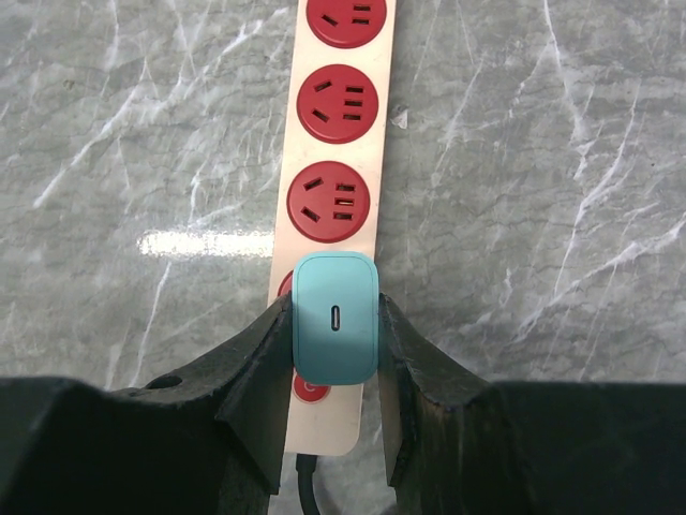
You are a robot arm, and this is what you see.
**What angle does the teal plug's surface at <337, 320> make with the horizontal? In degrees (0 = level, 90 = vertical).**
4°.

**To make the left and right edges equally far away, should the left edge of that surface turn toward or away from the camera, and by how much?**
0°.

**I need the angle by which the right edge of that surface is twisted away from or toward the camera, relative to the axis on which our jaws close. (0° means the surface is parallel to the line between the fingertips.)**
3° away from the camera.

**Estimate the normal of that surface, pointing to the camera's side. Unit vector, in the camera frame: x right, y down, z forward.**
[0.02, -0.01, -1.00]

